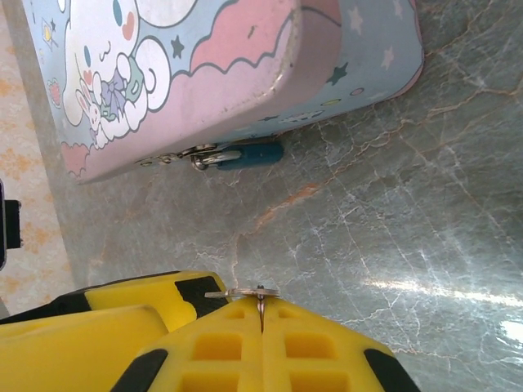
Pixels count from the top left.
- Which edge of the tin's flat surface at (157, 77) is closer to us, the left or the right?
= Right.
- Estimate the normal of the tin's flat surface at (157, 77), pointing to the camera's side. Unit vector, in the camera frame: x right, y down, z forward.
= (-0.70, 0.21, -0.68)
